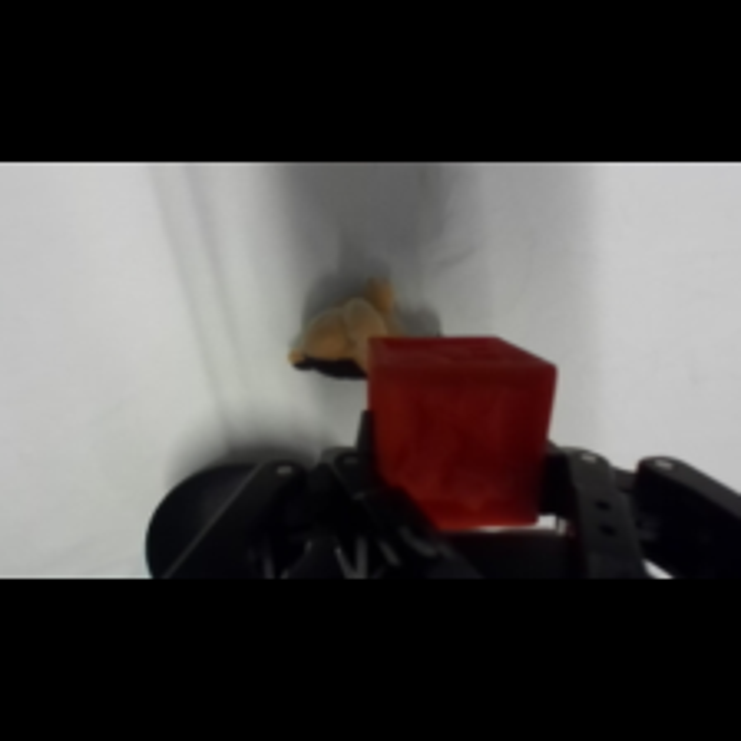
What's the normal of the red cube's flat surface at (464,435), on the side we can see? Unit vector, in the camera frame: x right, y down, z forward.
(0.03, 0.19, -0.98)
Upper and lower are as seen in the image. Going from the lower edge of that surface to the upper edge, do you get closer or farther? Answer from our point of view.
Closer
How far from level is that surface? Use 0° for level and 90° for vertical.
3°
